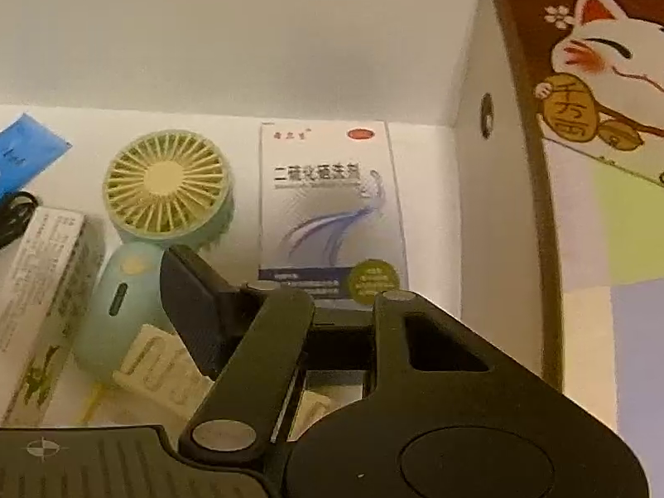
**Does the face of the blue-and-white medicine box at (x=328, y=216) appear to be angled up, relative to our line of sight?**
yes

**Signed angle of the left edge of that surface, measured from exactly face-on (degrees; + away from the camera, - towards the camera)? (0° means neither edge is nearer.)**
-6

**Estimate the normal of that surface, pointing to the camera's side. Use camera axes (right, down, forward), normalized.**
[0.10, -0.47, -0.88]

